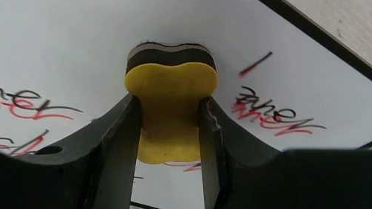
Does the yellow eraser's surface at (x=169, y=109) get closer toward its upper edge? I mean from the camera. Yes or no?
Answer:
Yes
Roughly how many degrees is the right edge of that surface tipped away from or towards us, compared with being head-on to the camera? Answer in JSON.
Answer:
{"direction": "away", "degrees": 2}
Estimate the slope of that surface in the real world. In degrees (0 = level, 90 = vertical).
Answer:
34°
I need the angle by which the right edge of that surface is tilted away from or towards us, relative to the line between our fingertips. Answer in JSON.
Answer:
{"direction": "away", "degrees": 4}
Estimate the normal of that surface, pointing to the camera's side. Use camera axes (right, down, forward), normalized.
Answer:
(0.07, 0.67, -0.74)
